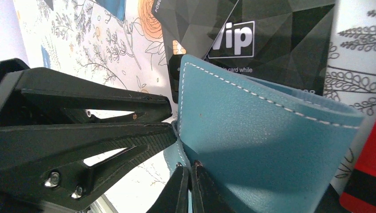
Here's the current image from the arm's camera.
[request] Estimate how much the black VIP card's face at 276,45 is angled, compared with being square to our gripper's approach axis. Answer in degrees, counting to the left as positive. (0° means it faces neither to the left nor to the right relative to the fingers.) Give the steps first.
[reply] Normal (right, down, forward): x=-0.69, y=0.22, z=-0.69
Fingers: x=0.03, y=-0.42, z=0.91
Result: 42
